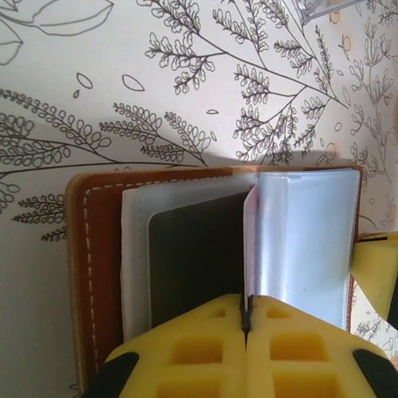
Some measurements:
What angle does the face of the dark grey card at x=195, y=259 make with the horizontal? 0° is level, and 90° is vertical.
3°
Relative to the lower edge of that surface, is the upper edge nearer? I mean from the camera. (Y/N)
Y
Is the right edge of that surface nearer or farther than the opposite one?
farther
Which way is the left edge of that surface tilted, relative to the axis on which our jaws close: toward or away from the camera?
toward
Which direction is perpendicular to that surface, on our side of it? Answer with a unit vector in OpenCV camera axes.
(0.64, 0.08, -0.76)
